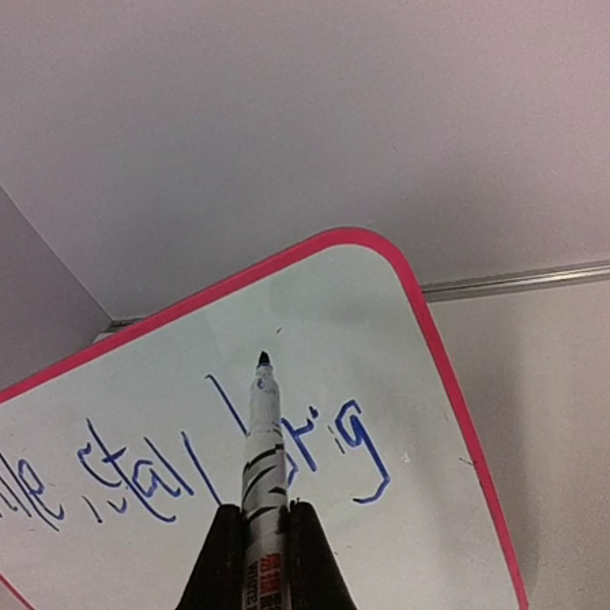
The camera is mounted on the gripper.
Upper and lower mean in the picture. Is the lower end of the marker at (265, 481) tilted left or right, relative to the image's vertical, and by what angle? 0°
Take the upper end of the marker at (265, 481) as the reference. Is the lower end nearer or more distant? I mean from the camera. nearer
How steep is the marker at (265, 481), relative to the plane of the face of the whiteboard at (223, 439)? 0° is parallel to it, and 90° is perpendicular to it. 81°
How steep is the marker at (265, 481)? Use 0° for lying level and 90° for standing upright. 16°
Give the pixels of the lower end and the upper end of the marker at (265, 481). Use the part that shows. (266, 609) and (264, 353)
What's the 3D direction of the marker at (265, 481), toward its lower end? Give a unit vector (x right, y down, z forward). (0.08, 0.33, -0.94)
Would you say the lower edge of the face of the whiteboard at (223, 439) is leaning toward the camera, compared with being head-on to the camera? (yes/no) no
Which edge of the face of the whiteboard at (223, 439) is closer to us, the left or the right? right
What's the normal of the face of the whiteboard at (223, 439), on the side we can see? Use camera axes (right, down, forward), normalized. (-0.07, 0.29, -0.95)
